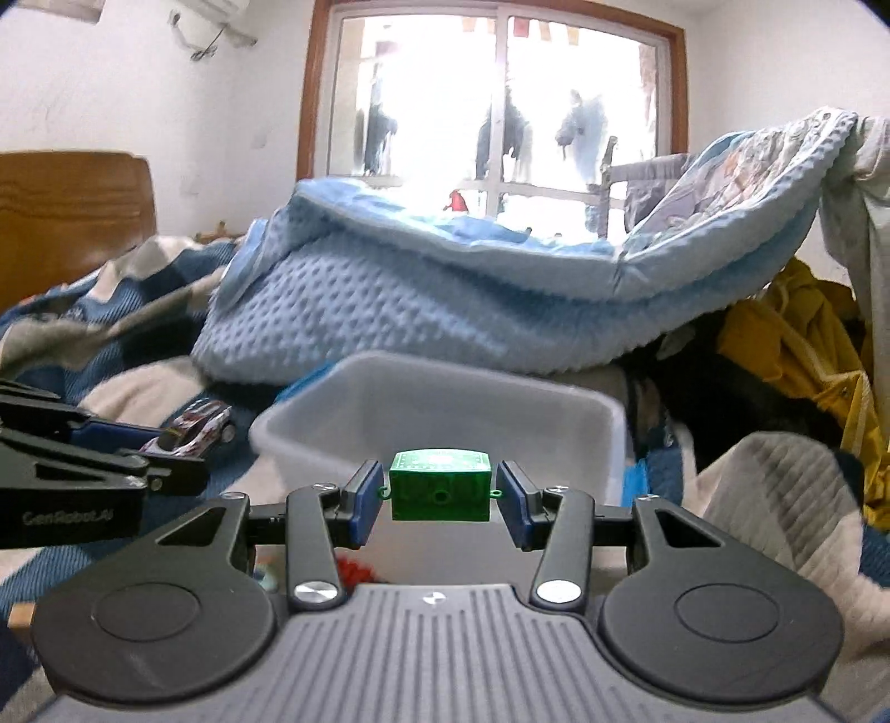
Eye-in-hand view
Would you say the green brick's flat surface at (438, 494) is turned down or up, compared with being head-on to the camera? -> Down
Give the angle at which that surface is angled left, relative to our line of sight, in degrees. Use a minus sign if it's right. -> 3
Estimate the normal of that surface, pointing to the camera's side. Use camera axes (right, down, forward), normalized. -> (-0.04, 0.15, -0.99)
